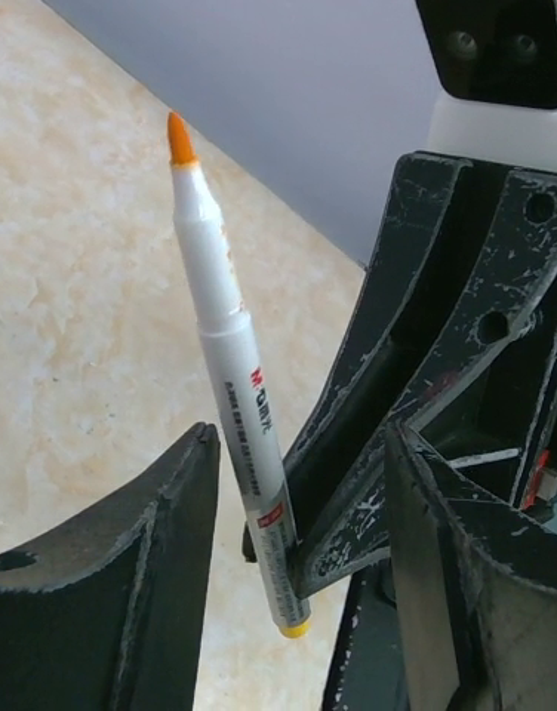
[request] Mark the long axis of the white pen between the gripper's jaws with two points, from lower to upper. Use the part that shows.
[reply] (x=297, y=637) and (x=174, y=112)
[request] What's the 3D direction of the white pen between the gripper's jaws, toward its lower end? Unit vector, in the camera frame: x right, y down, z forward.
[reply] x=0.15, y=0.82, z=0.55
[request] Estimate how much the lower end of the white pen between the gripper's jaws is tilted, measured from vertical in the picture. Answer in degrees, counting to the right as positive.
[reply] 13
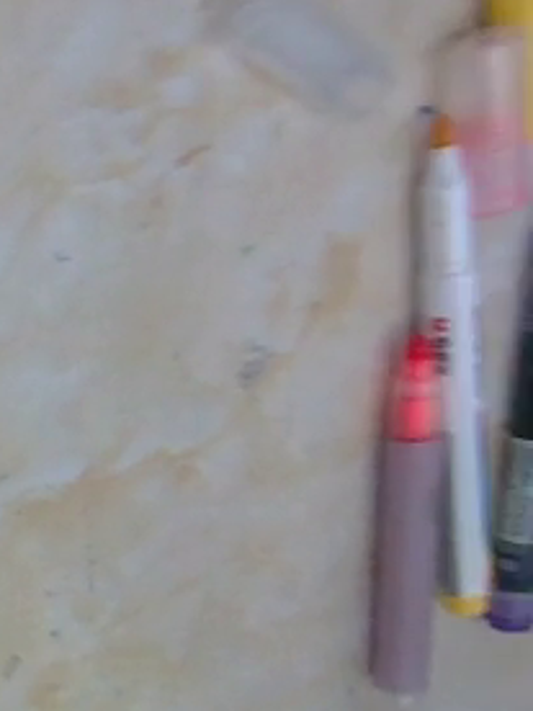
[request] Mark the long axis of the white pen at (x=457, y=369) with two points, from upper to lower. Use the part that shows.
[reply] (x=438, y=114) and (x=477, y=616)
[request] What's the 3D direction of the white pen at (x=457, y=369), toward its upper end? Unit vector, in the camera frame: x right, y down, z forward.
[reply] x=-0.16, y=-0.88, z=-0.45
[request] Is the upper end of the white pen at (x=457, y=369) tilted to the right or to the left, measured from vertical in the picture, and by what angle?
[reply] Left by 4 degrees
